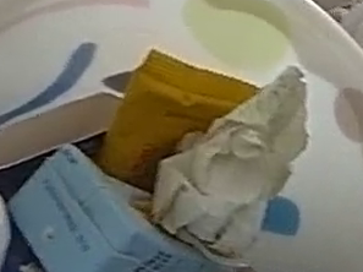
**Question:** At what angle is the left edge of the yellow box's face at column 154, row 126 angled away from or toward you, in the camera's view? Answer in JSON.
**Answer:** {"direction": "toward", "degrees": 1}

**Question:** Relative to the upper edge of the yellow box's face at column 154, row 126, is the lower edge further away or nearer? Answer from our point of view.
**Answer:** Further away

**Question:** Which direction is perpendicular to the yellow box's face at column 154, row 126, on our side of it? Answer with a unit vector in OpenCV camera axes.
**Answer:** (0.05, 0.63, -0.77)

